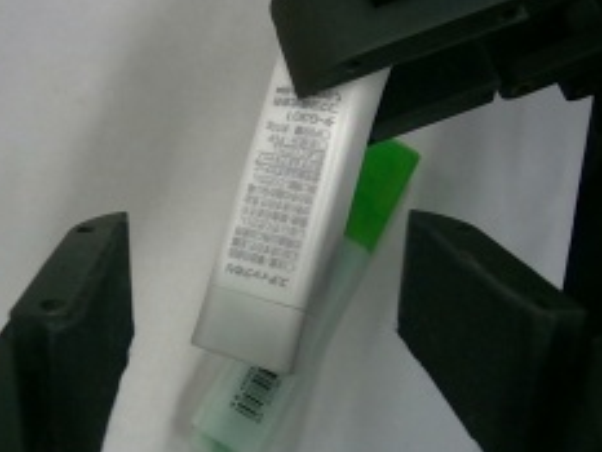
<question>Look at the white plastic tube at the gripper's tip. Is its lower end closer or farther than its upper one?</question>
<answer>closer</answer>
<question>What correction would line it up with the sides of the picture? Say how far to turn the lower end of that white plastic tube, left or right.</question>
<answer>turn it 20 deg right</answer>
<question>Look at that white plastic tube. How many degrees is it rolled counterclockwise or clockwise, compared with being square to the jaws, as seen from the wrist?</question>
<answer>22 deg clockwise</answer>
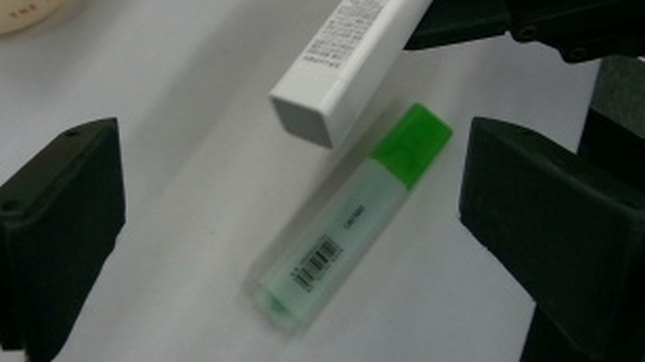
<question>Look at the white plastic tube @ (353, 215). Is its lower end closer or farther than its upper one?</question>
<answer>closer</answer>
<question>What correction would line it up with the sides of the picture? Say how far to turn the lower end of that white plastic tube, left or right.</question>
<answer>turn it 38 deg right</answer>
